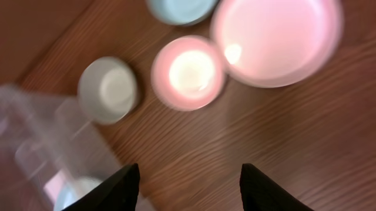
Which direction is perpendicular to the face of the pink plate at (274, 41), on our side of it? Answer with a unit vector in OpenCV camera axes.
x=-0.24, y=0.07, z=-0.97
